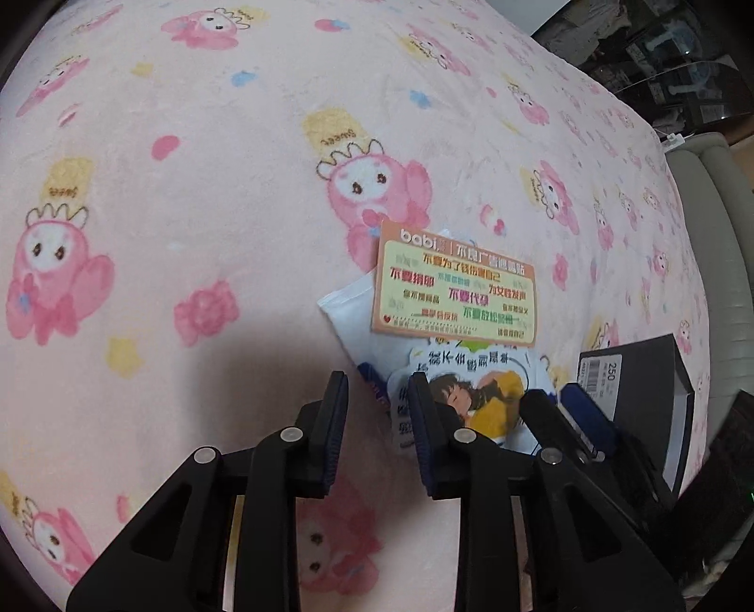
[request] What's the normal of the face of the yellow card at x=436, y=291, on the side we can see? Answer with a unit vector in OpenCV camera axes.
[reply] (0.38, -0.19, -0.91)
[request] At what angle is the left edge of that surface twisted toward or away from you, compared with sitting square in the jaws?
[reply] 21° toward me
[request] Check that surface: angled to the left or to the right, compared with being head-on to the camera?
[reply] To the right
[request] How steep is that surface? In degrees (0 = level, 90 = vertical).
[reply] 2°
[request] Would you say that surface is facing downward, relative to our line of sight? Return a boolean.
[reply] False
